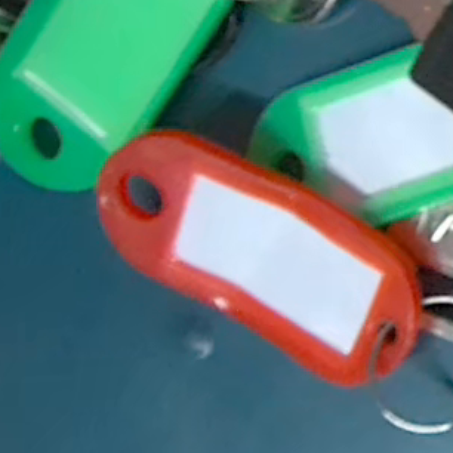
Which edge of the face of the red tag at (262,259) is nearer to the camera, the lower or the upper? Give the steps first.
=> Normal (right, down, forward): x=-0.63, y=0.18, z=-0.75
Result: The upper edge
